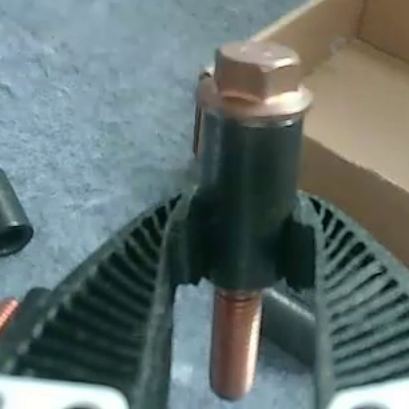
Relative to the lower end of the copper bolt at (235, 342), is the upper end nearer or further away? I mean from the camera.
nearer

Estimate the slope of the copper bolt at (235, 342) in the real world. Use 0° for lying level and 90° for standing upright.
73 degrees

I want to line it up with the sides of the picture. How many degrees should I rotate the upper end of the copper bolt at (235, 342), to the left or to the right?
turn it 3 degrees left

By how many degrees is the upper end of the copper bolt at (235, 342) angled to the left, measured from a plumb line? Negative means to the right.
6

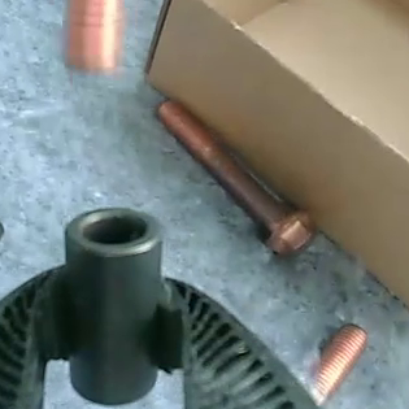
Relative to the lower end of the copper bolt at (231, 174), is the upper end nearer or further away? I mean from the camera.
further away

